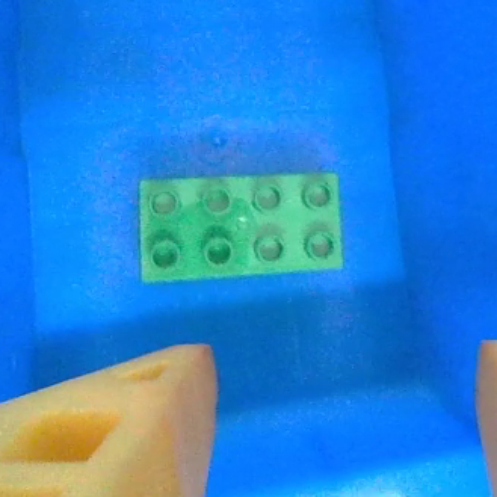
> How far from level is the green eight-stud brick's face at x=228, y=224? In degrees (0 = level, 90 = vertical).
3 degrees
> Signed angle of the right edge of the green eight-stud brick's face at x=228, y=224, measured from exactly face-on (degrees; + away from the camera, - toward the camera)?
2
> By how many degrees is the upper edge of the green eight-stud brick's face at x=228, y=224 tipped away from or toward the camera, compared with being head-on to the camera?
2 degrees toward
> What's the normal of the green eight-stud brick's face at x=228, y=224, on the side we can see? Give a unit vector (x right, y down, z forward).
(0.07, 0.08, -0.99)
